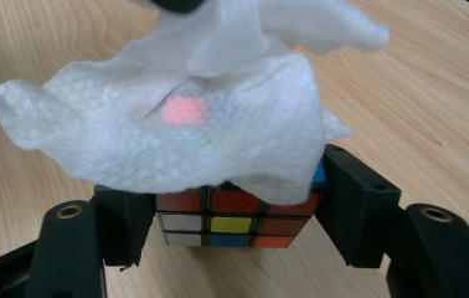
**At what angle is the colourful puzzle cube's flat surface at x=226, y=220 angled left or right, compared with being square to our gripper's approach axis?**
0 degrees.

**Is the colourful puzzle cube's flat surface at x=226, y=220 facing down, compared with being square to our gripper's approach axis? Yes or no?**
Yes.

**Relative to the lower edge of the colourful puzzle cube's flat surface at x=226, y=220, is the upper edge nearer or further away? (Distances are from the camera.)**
Nearer.

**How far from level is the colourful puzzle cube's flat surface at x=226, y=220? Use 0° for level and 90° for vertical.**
78 degrees.

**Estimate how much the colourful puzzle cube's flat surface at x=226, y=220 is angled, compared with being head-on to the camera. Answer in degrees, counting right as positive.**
5

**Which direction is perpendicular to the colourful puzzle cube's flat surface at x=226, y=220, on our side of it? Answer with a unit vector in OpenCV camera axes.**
(0.07, 0.72, -0.69)

